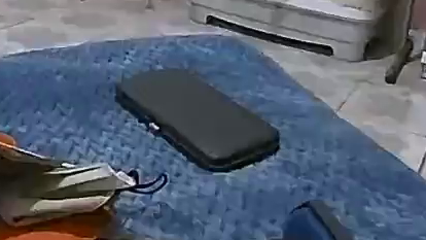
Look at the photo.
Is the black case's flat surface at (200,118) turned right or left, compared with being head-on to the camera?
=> Right.
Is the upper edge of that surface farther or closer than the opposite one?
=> Farther.
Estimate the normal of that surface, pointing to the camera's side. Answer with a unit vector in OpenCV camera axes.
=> (0.12, -0.86, -0.50)
